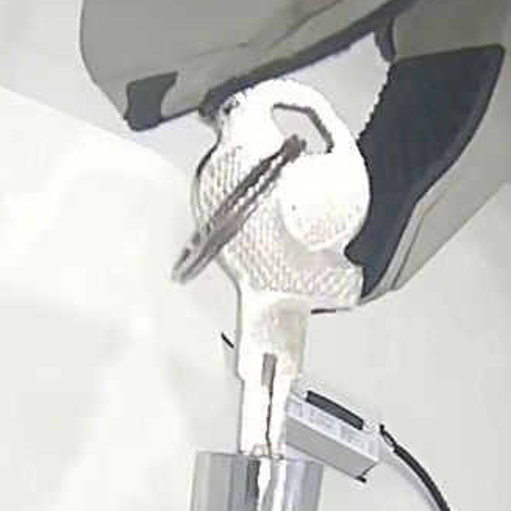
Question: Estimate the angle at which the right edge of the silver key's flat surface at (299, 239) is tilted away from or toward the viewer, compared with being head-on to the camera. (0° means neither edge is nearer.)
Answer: 29° away from the viewer.

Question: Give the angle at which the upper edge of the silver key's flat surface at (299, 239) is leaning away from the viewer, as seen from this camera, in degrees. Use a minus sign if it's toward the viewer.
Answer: 3

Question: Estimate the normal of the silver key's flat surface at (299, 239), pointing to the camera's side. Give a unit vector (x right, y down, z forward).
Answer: [0.44, -0.04, -0.90]

